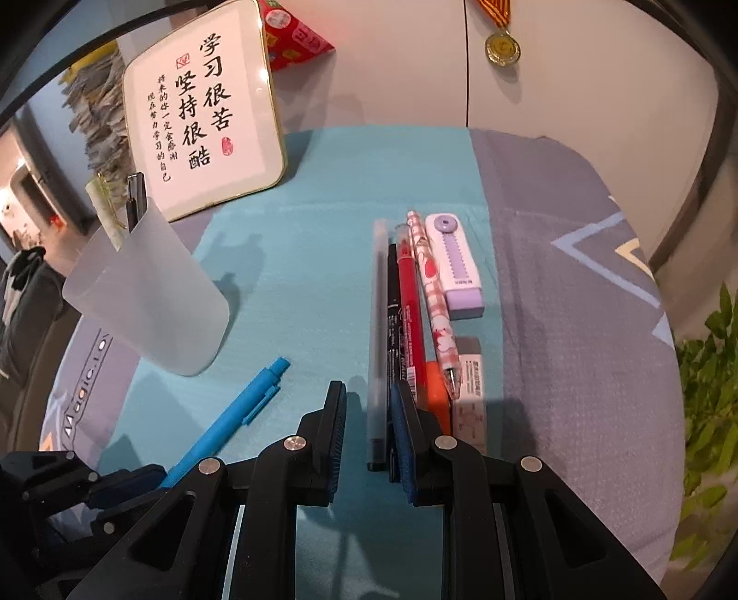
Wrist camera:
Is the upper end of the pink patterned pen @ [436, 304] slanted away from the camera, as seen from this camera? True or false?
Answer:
true
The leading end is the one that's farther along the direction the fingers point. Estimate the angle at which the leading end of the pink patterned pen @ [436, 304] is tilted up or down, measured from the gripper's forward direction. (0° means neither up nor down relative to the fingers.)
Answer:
up by 42°
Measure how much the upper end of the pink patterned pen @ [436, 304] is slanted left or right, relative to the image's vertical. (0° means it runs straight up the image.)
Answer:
left by 13°
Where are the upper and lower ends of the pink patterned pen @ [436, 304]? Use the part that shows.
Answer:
[411, 211] and [455, 399]
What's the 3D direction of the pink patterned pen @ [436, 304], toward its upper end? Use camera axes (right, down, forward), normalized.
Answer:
(-0.06, -0.80, 0.60)
